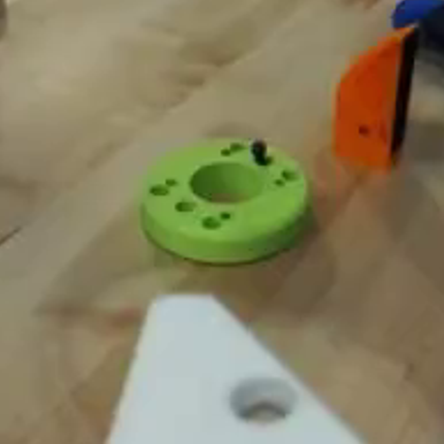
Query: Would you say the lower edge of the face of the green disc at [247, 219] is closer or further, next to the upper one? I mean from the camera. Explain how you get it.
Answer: Normal (right, down, forward): [-0.03, -0.77, -0.63]
Result: Closer
